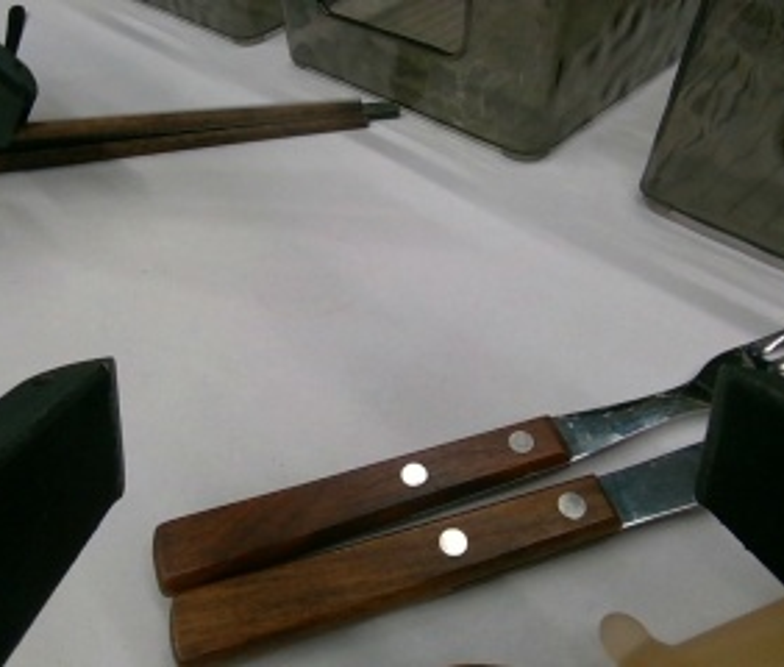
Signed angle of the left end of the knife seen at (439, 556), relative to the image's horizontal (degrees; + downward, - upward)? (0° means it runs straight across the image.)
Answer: 17
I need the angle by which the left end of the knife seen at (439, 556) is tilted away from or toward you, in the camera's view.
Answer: 13 degrees toward
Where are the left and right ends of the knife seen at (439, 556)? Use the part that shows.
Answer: (171, 638) and (714, 470)
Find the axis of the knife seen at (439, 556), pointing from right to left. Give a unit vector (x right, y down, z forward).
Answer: [-0.95, 0.24, -0.21]
